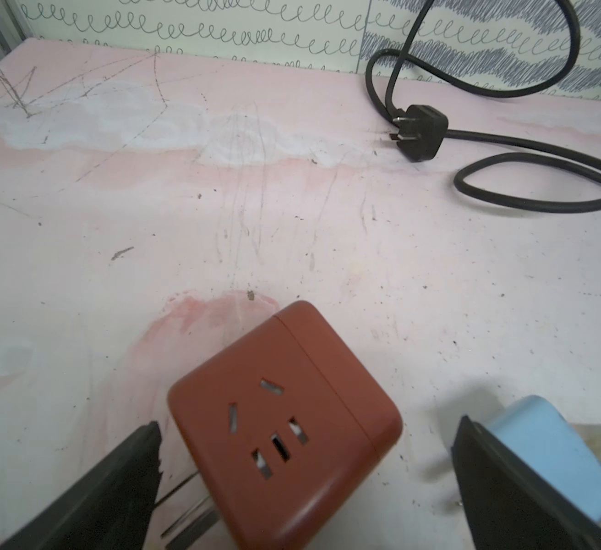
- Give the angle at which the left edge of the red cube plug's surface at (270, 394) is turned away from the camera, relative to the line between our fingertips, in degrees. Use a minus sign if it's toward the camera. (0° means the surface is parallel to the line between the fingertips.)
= -6
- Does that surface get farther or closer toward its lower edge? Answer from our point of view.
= closer
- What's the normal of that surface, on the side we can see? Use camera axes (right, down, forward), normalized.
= [0.08, -0.56, -0.83]
